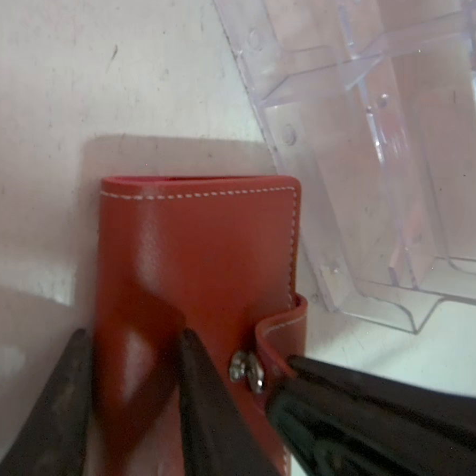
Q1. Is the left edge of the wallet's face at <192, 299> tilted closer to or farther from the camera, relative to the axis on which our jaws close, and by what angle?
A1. closer to the camera by 28°

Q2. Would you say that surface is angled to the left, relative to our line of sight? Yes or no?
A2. no

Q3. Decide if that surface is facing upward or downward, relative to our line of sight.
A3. downward

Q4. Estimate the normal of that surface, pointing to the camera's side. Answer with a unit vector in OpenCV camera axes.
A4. x=0.70, y=0.23, z=-0.67

